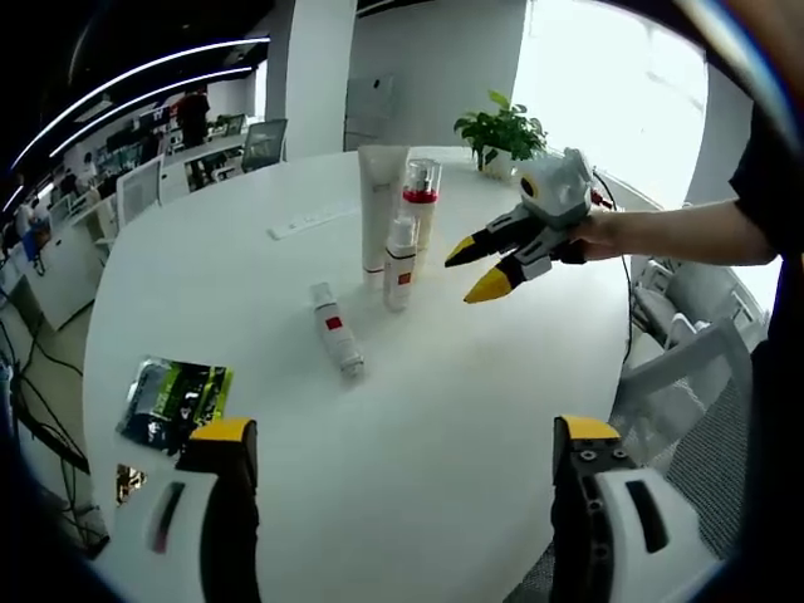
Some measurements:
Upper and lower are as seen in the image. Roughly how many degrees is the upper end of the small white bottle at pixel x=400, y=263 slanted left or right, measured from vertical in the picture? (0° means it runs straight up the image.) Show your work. Ends: upper x=404, y=215; lower x=396, y=311
Result: Right by 5 deg
